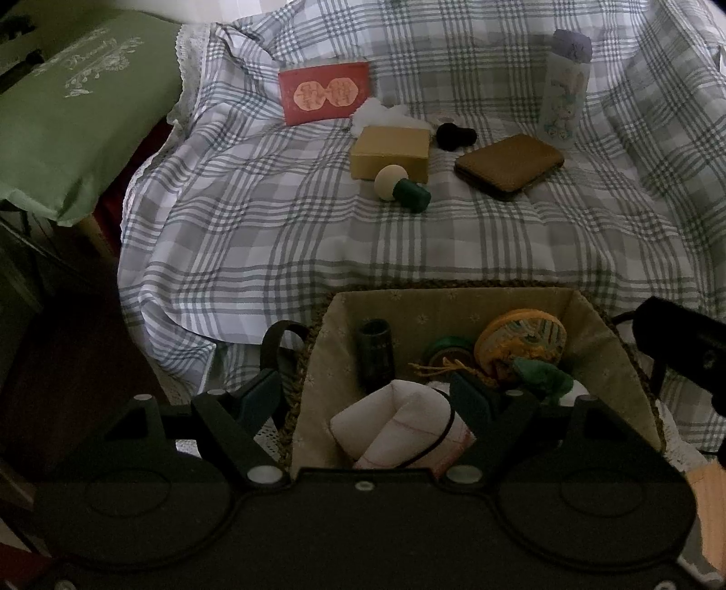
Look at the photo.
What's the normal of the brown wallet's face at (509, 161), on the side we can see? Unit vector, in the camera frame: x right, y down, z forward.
x=-0.08, y=-0.59, z=-0.80

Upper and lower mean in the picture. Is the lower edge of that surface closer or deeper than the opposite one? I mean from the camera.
Closer.

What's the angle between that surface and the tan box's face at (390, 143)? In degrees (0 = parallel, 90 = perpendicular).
2°.

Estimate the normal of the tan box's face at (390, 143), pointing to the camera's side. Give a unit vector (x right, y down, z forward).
x=-0.05, y=-0.62, z=-0.78

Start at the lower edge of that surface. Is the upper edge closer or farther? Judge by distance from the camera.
Farther.

